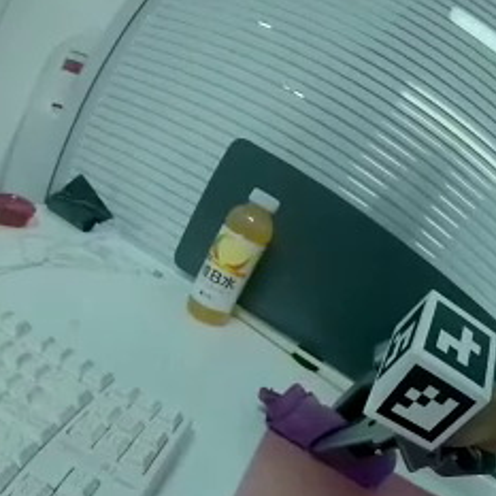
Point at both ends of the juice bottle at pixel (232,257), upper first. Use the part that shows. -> (268,195) and (202,321)
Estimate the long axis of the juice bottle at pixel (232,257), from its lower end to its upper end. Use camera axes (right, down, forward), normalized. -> x=0.48, y=-0.87, z=-0.09
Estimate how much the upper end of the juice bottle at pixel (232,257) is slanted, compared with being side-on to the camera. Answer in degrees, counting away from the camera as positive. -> -8
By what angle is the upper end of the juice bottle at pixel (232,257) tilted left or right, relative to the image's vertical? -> 28 degrees right
